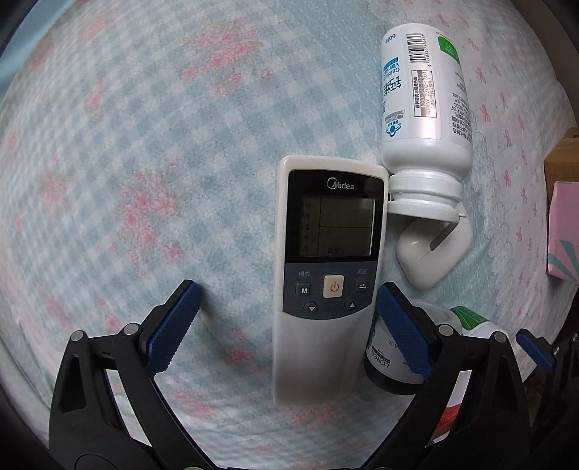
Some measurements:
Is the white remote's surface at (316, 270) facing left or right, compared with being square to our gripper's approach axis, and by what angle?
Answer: Right by 7 degrees
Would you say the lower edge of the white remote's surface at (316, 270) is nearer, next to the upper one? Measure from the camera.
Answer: No
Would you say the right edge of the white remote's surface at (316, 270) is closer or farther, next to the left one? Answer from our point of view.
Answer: Farther
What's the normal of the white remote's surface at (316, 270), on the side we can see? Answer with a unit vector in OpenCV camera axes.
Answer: x=0.13, y=0.15, z=-0.98
